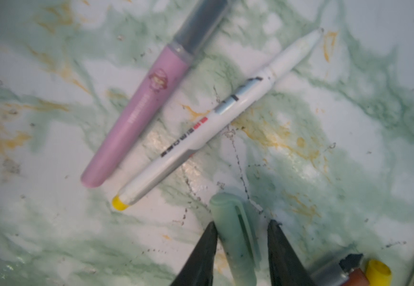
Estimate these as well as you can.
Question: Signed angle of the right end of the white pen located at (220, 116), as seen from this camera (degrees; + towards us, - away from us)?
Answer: 15

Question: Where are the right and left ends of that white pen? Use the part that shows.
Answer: (323, 29) and (113, 207)

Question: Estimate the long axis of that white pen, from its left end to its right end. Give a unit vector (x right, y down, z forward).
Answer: (0.74, -0.59, -0.30)

